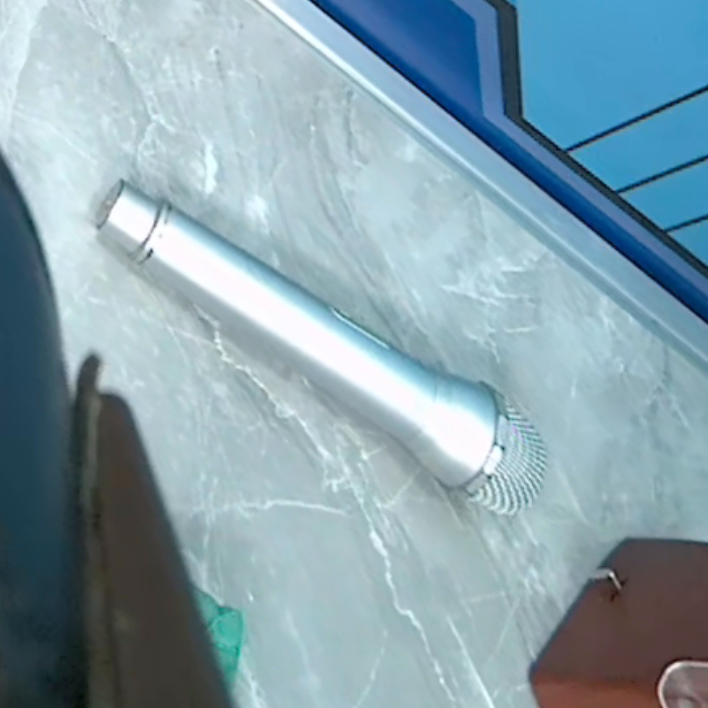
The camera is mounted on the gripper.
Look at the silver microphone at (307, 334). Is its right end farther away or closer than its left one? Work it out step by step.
Ends: right (542, 489); left (107, 201)
Axis, left to right (right, down, forward): x=0.80, y=0.44, z=0.40
Result: Farther away
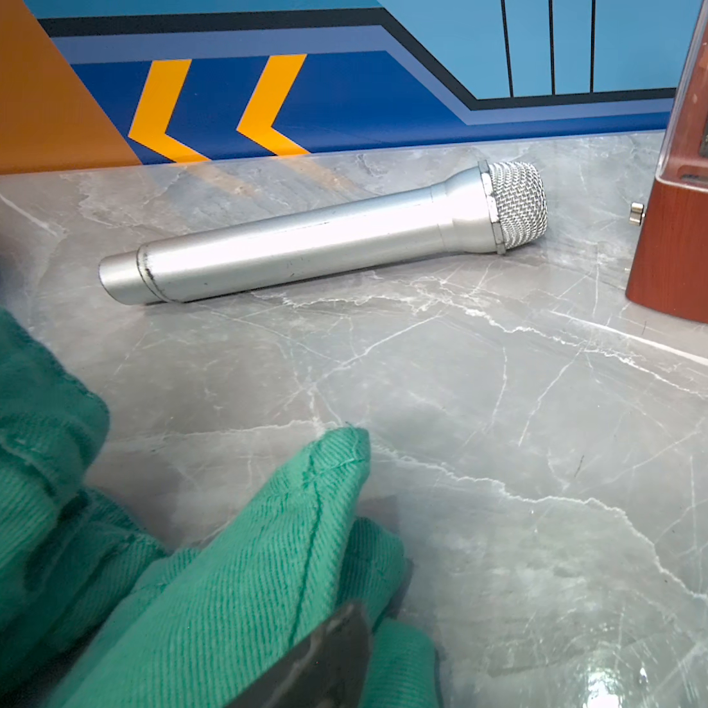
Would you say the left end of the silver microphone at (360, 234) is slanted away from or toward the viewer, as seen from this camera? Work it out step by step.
Ends: left (104, 288); right (544, 195)
Axis, right to left (right, down, forward): x=-0.91, y=0.24, z=0.35
Result: Away
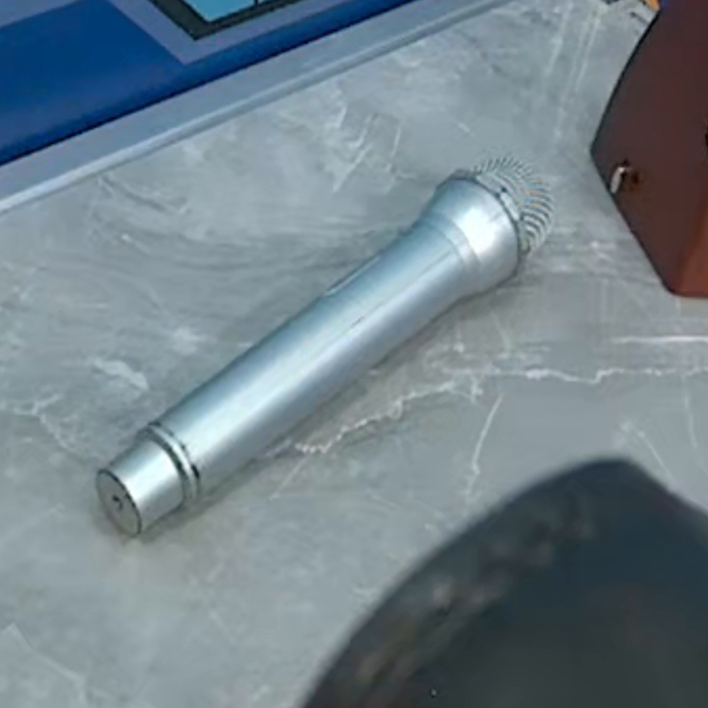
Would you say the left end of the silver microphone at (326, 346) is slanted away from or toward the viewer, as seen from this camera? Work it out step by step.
Ends: left (107, 514); right (539, 181)
Axis, right to left (right, down, forward): x=-0.68, y=0.50, z=-0.54
Result: Toward
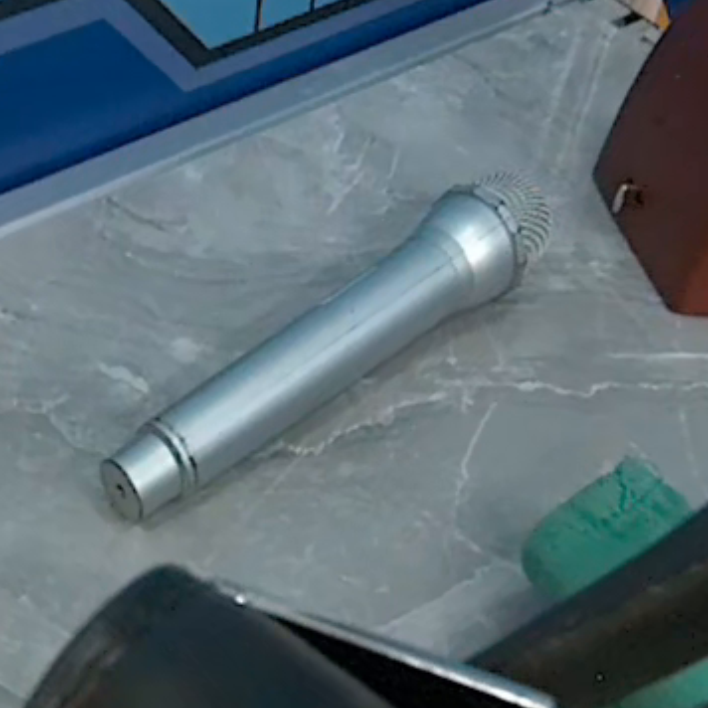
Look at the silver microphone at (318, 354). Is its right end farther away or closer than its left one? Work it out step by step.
Ends: right (543, 193); left (106, 506)
Axis, left to right (right, down, forward): x=0.68, y=-0.46, z=0.56
Result: Farther away
